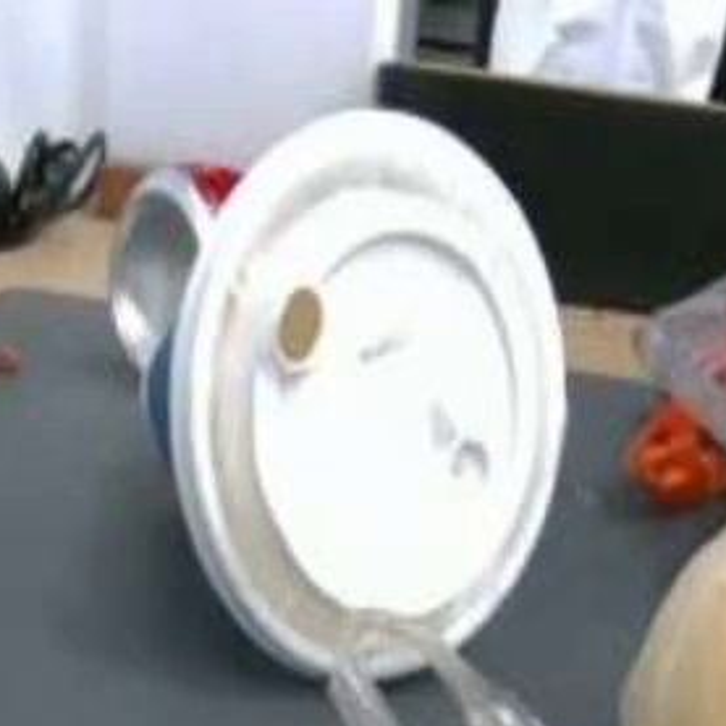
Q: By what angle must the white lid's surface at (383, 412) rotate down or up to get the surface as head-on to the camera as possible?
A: turn it down by 5 deg
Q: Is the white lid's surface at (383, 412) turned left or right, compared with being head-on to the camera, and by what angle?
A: right by 24 deg
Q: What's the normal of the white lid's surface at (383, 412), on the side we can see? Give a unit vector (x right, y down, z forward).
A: (0.39, -0.10, -0.92)
